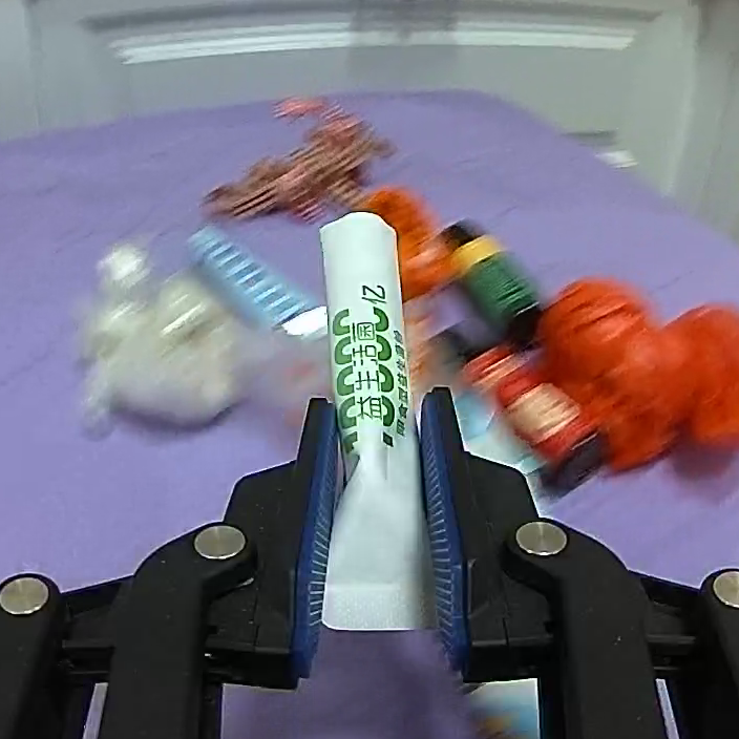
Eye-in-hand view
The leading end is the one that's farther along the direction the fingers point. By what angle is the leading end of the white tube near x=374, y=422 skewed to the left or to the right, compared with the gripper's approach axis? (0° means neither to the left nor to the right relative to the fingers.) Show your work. Ends: upper x=361, y=213; lower x=388, y=629
Axis, lower to upper (right, down, forward): x=-0.05, y=-0.86, z=0.51
Fingers: x=0.00, y=-0.42, z=0.91
Result: 4 degrees to the left
